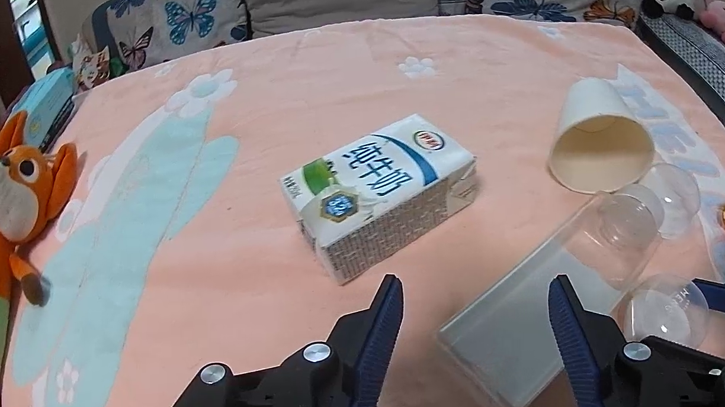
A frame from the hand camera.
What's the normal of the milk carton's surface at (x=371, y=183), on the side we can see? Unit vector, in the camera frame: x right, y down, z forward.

(-0.13, -0.66, -0.74)

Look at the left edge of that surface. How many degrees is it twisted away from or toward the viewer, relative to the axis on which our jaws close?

Toward the viewer by 4 deg

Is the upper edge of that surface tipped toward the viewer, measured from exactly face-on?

No

